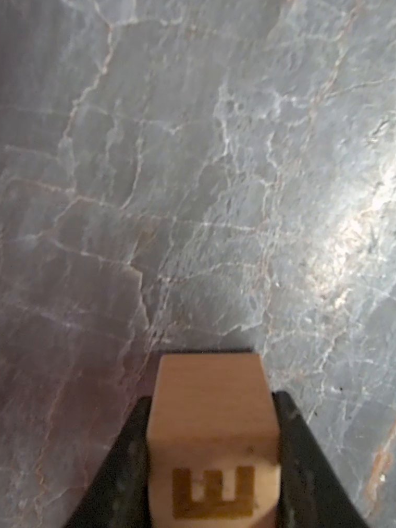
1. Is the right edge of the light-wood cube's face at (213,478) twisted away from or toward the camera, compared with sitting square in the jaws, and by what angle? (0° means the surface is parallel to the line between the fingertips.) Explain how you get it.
Normal (right, down, forward): x=-0.02, y=0.33, z=-0.94
Line between the fingertips: x=1.00, y=0.00, z=-0.04
Result: Away by 1 degree.
